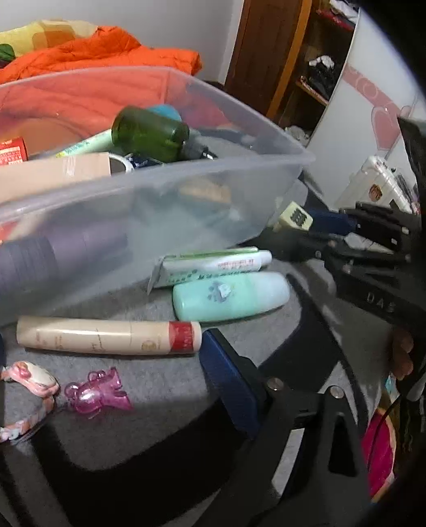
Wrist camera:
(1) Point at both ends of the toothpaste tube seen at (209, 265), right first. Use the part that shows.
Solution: (271, 254) and (145, 275)
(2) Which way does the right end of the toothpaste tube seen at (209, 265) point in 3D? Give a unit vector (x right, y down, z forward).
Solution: (0.85, -0.13, 0.52)
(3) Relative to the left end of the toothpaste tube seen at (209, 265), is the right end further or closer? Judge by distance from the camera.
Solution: further
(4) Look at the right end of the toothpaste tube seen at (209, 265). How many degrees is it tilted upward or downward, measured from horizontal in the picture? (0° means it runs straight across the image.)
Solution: 9 degrees up
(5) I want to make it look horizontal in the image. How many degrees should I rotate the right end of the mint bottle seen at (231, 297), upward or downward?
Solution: turn it 9 degrees down
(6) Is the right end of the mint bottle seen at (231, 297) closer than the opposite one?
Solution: no
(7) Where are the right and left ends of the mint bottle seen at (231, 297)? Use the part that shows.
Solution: (289, 287) and (172, 306)
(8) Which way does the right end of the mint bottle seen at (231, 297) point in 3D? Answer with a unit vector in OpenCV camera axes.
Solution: (0.88, -0.08, 0.46)
